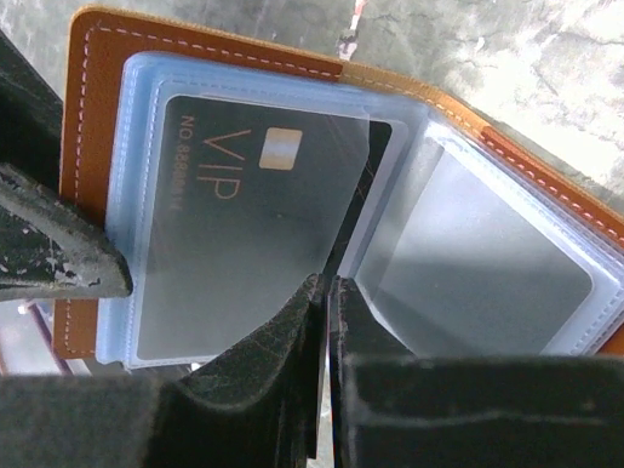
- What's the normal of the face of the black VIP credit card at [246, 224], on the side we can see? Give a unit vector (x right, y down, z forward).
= x=0.31, y=0.63, z=-0.72
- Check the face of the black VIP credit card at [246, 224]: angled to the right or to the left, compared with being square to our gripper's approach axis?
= Right
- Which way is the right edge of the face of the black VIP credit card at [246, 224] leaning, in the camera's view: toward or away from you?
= Away
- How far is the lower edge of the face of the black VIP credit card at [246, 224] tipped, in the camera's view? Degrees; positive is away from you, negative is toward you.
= 39
